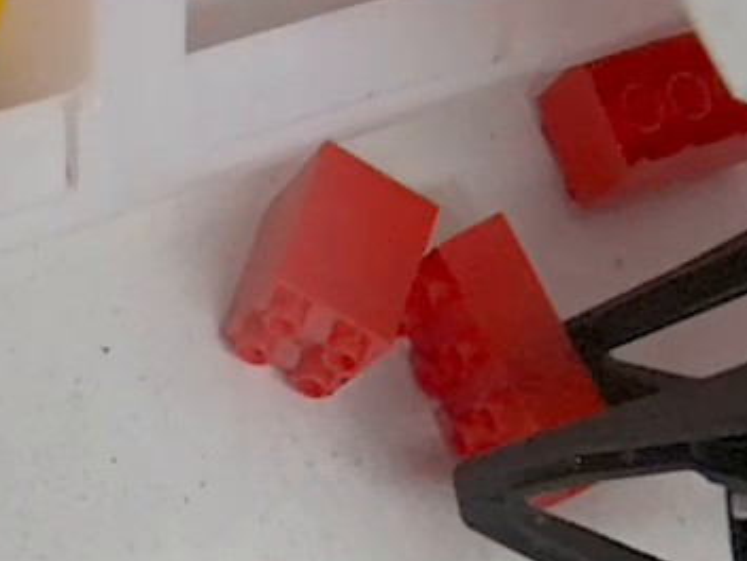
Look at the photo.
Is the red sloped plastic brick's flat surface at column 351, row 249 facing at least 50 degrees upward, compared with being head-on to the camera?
no
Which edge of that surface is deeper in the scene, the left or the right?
right
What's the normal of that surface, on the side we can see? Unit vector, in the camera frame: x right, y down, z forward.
(0.44, -0.41, -0.80)
